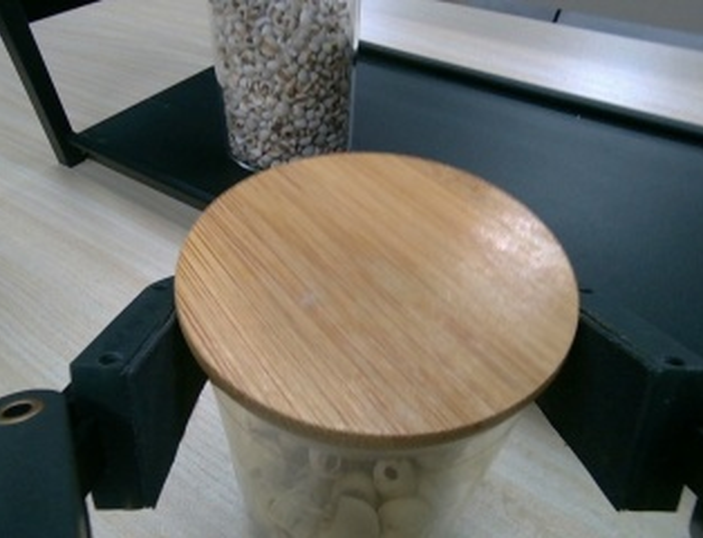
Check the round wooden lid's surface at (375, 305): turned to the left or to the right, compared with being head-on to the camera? Right.
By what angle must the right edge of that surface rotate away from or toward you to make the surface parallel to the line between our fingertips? Turn it 2 deg toward me.
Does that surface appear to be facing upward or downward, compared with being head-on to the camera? Up.
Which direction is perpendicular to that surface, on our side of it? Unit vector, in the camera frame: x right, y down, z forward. [0.09, -0.69, -0.72]
